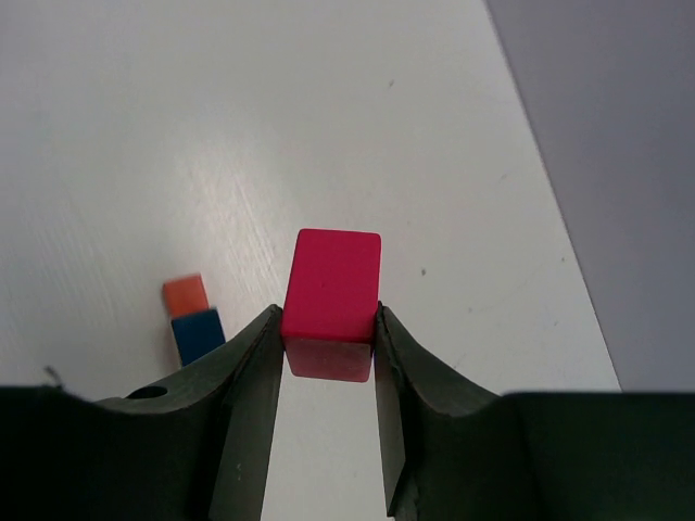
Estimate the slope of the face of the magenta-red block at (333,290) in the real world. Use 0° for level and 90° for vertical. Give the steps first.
Normal (right, down, forward): [0.02, -0.49, -0.87]
Up: [0.36, -0.06, -0.93]
Result: 32°
